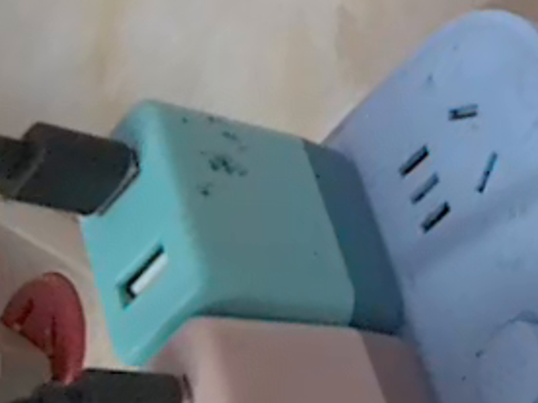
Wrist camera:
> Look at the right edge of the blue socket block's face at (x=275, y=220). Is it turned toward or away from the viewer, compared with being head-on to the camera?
away
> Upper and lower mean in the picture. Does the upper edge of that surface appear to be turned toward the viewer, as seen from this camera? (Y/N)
N
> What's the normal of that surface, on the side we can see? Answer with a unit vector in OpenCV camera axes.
[0.57, -0.61, -0.55]
